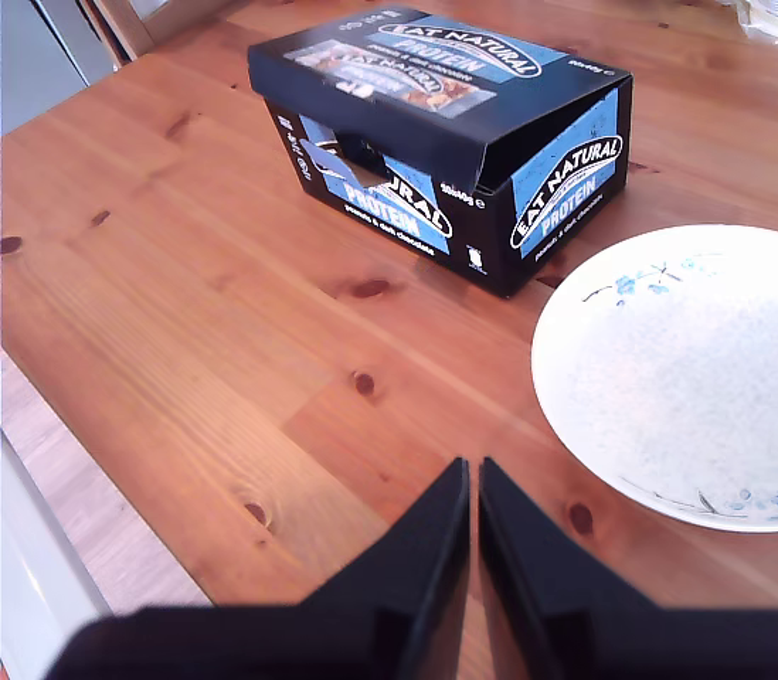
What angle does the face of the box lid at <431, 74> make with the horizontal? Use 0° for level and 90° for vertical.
11 deg
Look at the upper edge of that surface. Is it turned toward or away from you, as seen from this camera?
away
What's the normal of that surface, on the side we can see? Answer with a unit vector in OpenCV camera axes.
x=-0.10, y=-0.72, z=-0.69
